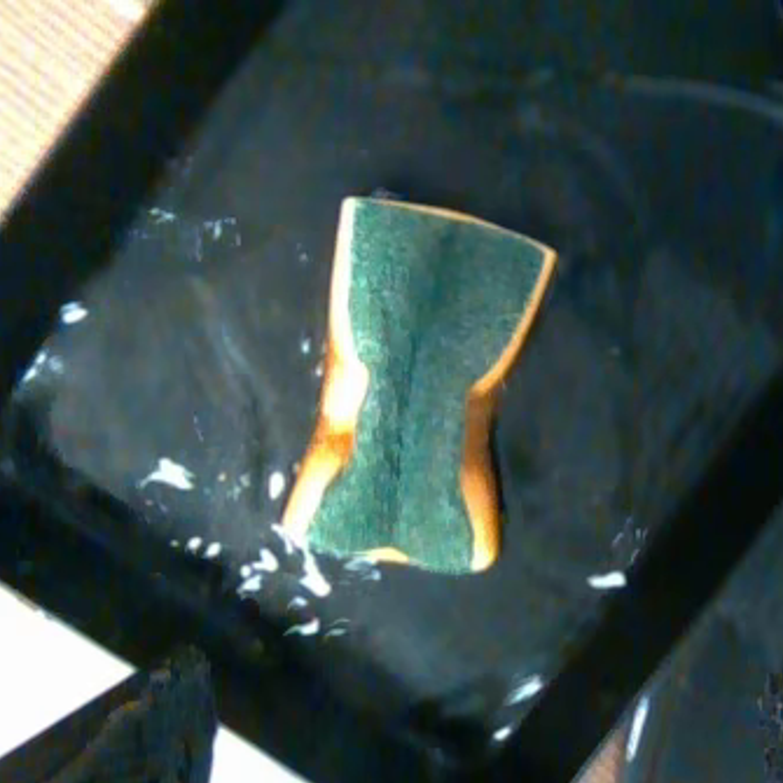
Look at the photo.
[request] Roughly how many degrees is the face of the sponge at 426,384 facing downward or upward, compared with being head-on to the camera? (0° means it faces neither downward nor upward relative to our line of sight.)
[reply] downward by 5 degrees
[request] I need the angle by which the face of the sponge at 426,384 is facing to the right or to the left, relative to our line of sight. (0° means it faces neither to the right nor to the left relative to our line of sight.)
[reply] to the left by 5 degrees
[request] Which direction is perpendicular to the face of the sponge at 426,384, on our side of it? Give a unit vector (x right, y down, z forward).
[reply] [-0.13, 0.09, -0.99]
